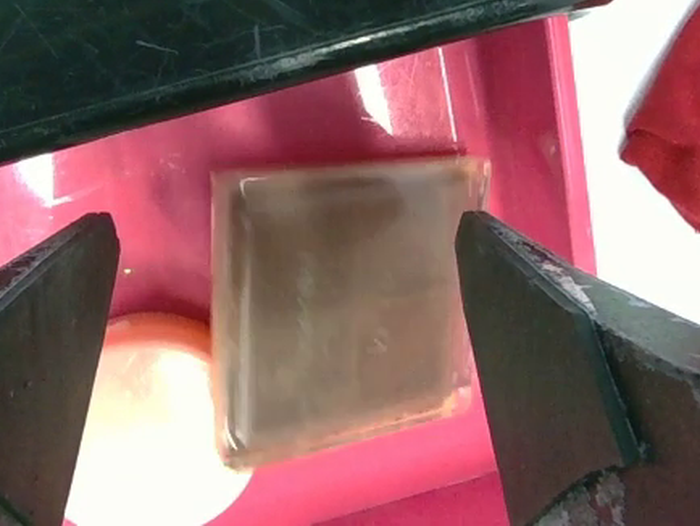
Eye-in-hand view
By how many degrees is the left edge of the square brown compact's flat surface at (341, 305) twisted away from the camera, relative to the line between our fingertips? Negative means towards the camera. -14
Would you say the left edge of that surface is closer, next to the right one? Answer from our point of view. Yes
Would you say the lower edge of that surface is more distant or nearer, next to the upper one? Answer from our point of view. More distant
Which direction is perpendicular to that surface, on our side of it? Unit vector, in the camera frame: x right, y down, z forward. x=0.32, y=0.26, z=-0.91
